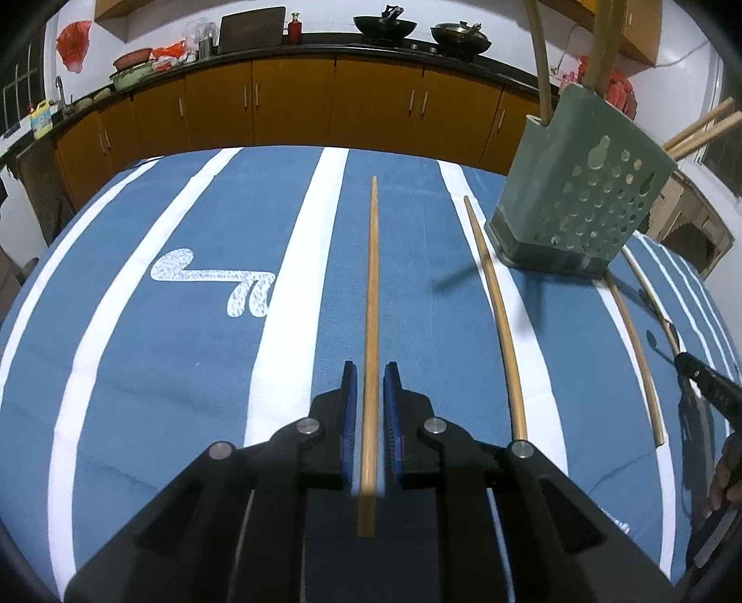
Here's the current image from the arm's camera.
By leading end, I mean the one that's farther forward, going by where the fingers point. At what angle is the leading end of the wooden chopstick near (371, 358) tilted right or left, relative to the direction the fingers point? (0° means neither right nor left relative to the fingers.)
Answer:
2° right
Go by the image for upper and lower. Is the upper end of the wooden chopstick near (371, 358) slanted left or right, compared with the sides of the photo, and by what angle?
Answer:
1° right
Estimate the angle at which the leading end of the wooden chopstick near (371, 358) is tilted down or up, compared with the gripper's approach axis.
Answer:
35° up
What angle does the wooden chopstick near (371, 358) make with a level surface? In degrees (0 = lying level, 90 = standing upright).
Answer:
0°
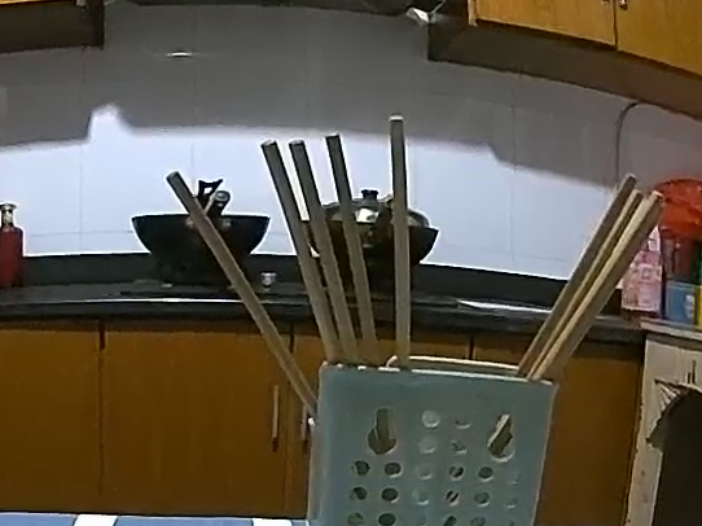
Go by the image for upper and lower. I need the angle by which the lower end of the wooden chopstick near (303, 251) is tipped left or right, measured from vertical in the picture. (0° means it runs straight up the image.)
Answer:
17° right
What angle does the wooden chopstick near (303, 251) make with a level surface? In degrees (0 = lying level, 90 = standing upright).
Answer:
61°
